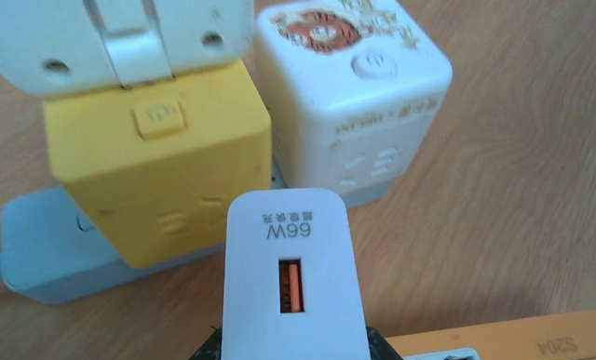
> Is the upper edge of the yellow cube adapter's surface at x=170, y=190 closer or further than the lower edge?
closer
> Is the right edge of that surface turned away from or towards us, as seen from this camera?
away
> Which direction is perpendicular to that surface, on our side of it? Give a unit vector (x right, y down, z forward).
x=0.38, y=0.77, z=-0.51
